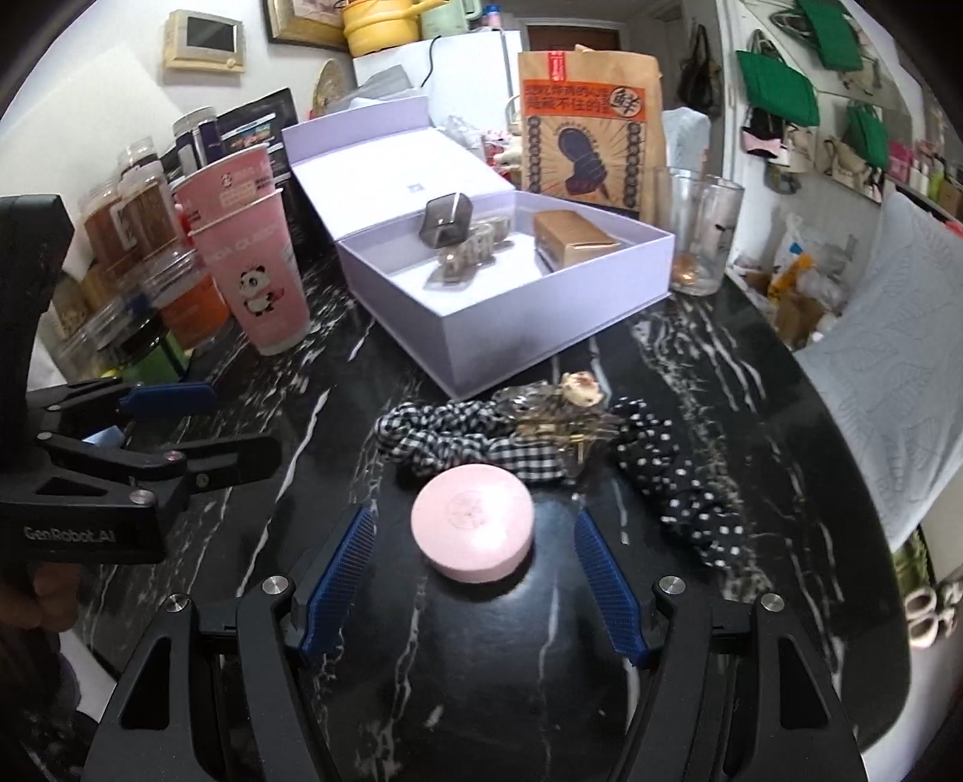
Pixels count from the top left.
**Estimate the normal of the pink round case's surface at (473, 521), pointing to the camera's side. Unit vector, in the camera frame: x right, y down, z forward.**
(-0.10, -0.71, -0.70)

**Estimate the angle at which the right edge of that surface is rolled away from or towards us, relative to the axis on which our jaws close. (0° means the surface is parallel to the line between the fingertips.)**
7 degrees towards us

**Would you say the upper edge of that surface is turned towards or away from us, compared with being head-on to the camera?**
Away from us

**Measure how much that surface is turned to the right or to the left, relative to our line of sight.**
7 degrees to the left

